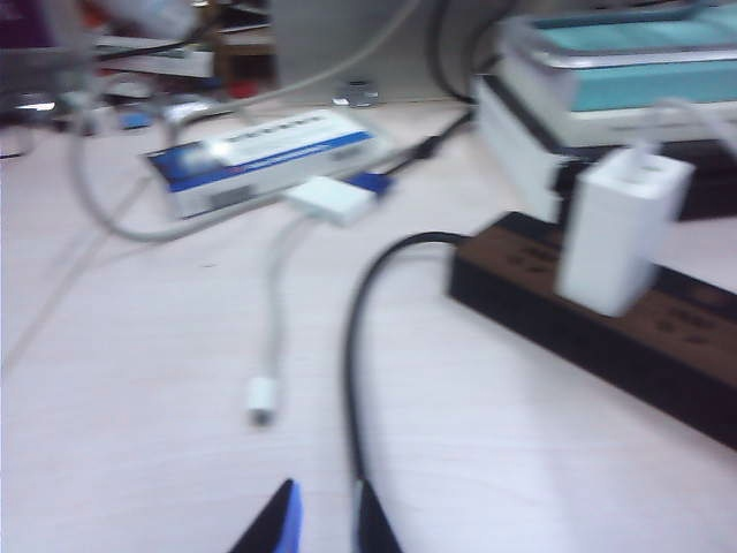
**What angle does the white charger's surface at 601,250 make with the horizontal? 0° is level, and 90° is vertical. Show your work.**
Normal (right, down, forward): x=-0.73, y=0.45, z=-0.51
Up: x=-0.04, y=-0.80, z=-0.60
Result: 89 degrees.

